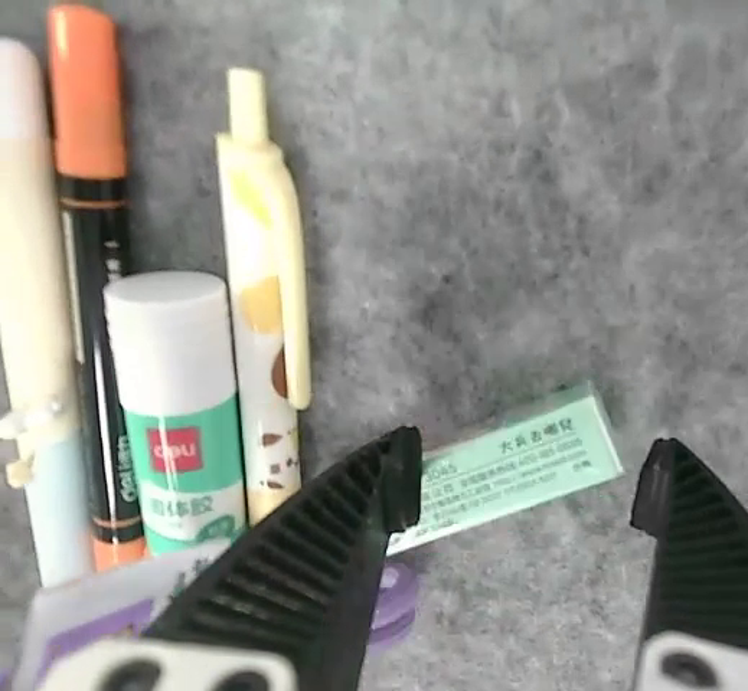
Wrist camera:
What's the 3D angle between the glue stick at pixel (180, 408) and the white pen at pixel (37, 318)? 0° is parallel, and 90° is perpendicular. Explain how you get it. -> Ends: upper (165, 271); lower (195, 547)
Axis, lower to upper (right, down, forward): x=-0.01, y=-0.95, z=-0.30
Other ends: upper (19, 40); lower (61, 583)
Other axis, lower to upper: x=0.10, y=-0.92, z=-0.37
Result: 8°
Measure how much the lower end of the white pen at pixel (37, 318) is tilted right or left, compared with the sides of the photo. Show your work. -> Ends: lower (61, 583); upper (19, 40)
Result: right by 4°
